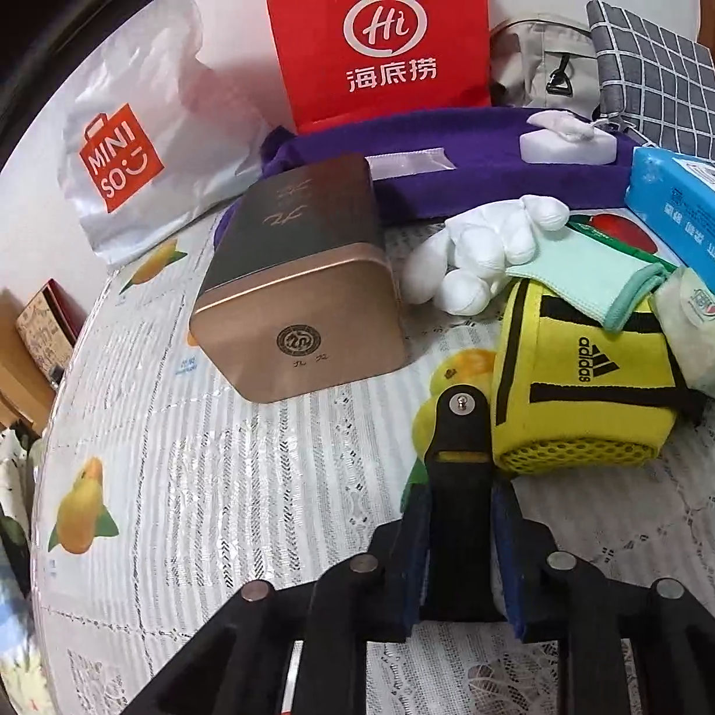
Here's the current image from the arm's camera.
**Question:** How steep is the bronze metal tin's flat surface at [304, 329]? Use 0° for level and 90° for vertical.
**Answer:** 88 degrees.

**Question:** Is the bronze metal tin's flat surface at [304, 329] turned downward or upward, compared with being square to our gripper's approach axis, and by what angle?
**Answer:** Downward by 41 degrees.

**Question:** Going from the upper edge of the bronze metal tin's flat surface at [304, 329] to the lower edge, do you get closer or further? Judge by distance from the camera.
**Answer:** Further.

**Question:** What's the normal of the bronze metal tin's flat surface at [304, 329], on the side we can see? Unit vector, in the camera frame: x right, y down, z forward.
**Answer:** (0.09, 0.72, -0.68)

